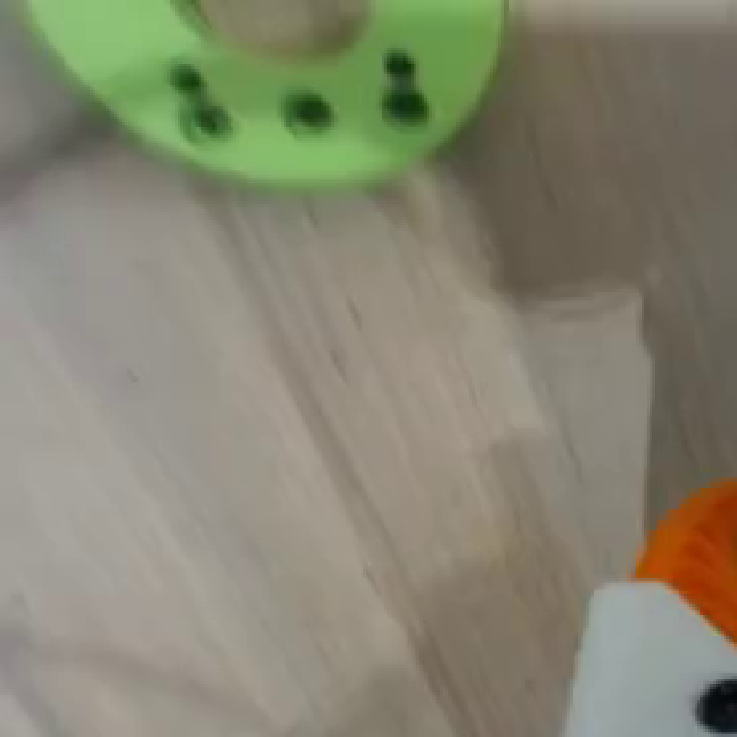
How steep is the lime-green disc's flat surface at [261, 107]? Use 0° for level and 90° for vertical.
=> 2 deg
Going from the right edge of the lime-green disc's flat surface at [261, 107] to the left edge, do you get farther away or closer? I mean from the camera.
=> Farther away
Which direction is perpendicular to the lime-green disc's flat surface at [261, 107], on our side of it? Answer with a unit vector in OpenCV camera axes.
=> (-0.09, 0.33, -0.94)
